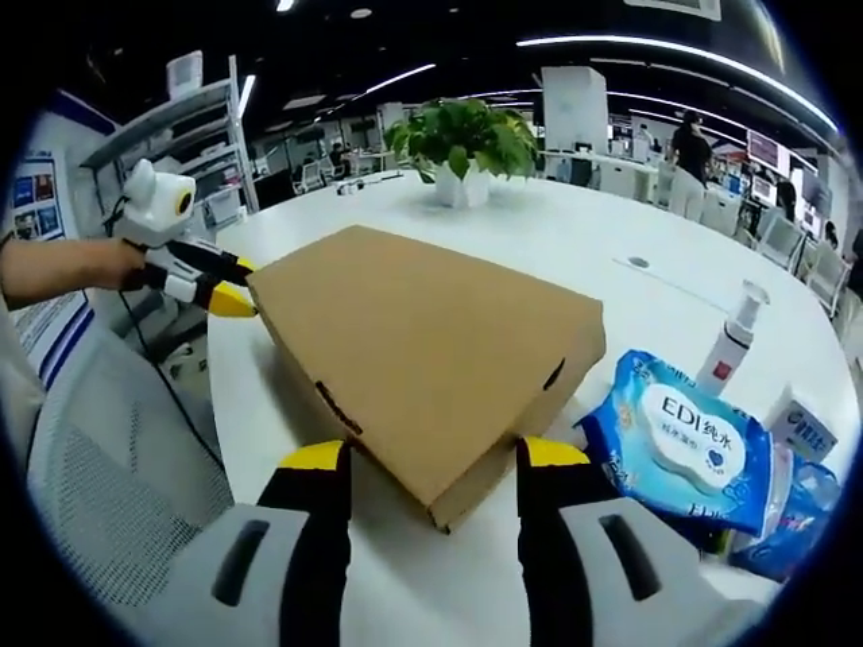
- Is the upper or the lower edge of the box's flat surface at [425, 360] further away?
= upper
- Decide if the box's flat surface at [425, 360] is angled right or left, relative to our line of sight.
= left
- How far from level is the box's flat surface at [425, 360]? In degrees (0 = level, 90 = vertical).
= 1°
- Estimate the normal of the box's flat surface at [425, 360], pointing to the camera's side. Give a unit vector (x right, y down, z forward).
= [-0.11, -0.77, -0.63]
